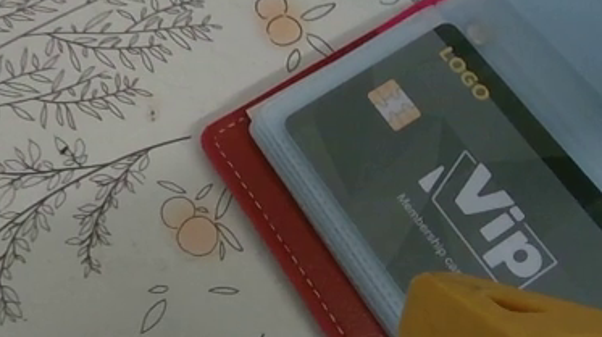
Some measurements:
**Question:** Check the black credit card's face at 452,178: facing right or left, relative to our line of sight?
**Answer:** right

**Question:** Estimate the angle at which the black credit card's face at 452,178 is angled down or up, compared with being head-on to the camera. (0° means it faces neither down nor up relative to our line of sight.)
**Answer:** 13° up

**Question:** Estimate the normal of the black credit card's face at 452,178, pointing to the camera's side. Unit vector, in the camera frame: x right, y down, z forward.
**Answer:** [0.28, -0.20, -0.94]

